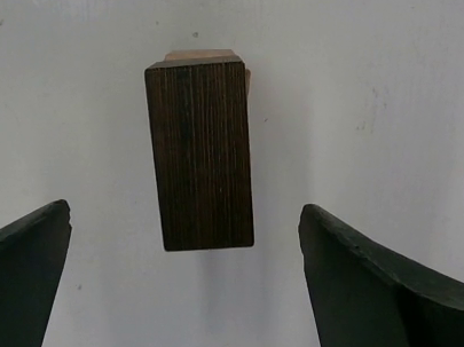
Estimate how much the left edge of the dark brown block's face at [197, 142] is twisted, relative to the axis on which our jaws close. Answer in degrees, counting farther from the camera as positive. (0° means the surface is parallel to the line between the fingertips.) 0
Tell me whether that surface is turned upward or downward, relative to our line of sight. Down.
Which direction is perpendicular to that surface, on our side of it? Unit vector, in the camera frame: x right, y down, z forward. [0.05, 0.33, -0.94]
